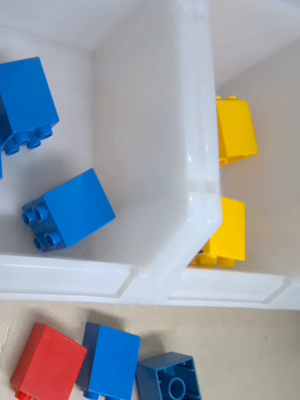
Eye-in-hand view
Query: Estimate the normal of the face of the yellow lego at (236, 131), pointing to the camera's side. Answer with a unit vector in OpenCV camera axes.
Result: x=0.64, y=-0.20, z=-0.74
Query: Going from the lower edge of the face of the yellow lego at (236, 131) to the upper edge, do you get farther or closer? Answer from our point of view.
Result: Farther
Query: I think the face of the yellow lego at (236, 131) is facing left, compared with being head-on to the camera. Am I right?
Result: No
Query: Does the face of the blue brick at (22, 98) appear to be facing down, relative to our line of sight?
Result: No
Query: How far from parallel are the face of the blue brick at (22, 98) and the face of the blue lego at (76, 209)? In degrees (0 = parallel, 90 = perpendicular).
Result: 2°
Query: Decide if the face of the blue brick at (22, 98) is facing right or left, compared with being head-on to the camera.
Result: Right
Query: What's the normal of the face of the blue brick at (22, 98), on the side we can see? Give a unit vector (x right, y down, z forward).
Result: x=0.62, y=-0.20, z=-0.76
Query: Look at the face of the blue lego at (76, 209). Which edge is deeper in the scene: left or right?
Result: Right
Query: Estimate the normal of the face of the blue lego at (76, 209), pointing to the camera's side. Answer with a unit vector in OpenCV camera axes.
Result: x=0.64, y=-0.20, z=-0.74
